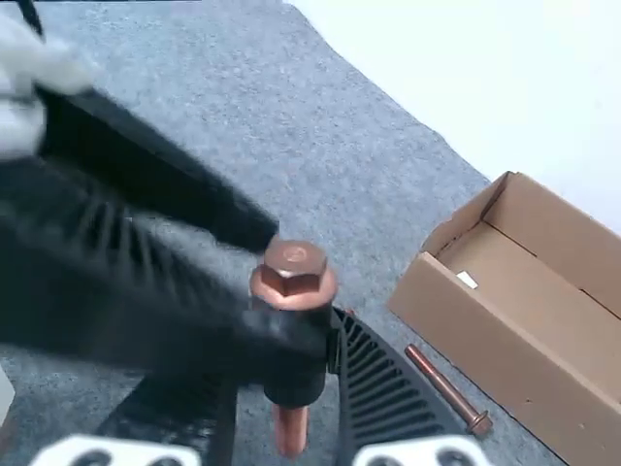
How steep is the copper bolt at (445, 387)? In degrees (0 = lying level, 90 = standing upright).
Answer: 5 degrees.
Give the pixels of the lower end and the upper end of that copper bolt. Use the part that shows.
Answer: (486, 433) and (407, 346)
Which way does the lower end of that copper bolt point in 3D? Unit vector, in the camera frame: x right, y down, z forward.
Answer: [0.59, 0.63, -0.51]
